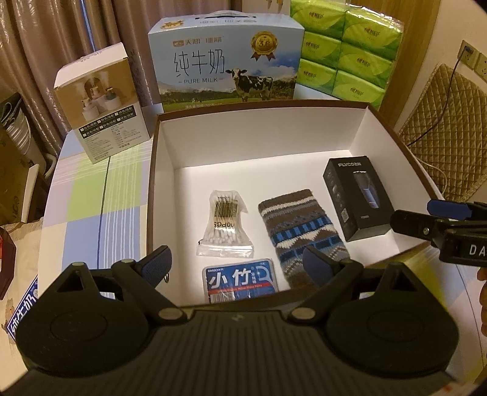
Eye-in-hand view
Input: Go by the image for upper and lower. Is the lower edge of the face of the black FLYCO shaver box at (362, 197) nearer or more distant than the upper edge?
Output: Nearer
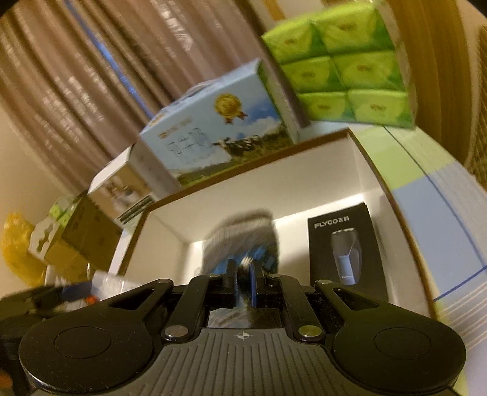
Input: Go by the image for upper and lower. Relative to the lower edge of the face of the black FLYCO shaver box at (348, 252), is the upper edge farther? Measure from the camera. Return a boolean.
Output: True
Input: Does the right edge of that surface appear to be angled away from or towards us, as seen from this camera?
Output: Towards us
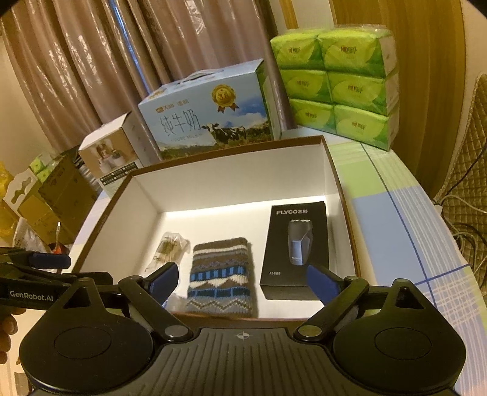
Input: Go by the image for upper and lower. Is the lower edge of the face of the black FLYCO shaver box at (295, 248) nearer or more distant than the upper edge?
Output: Nearer
